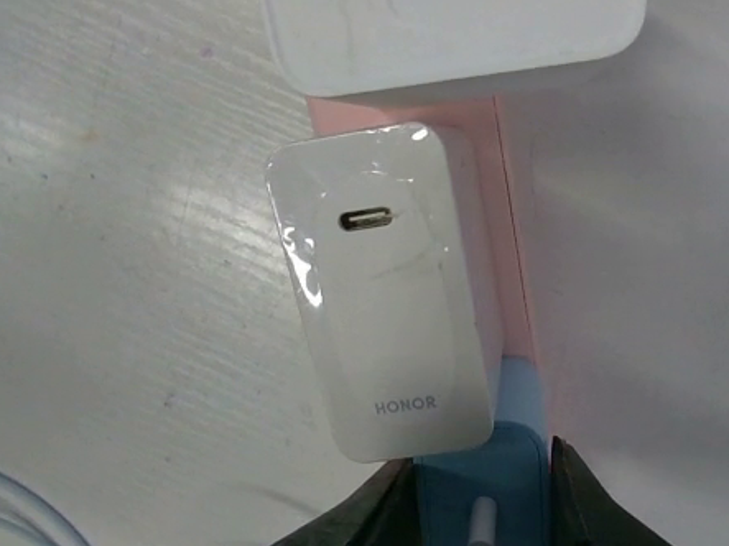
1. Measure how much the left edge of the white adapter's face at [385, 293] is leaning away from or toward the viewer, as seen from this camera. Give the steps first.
Normal (right, down, forward): [-0.23, 0.21, -0.95]
Result: 12° away from the viewer
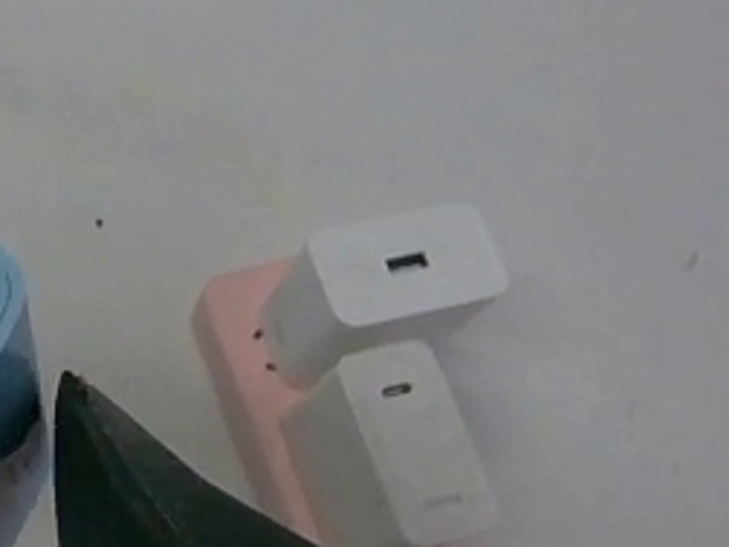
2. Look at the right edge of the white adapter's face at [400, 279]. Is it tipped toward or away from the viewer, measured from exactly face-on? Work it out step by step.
Normal (right, down, forward): [0.33, -0.41, -0.85]
Result: away from the viewer
